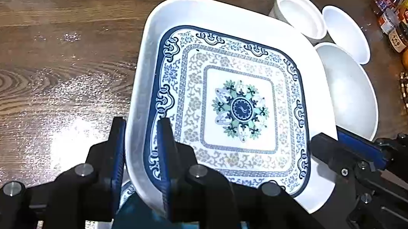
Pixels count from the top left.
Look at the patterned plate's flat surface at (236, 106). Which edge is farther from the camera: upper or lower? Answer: Upper
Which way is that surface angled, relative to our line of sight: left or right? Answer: Right
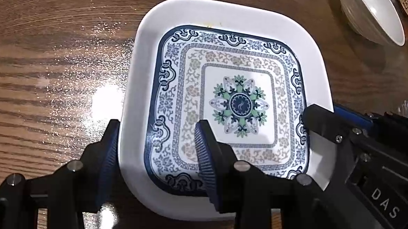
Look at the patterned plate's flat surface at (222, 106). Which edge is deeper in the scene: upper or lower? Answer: Upper
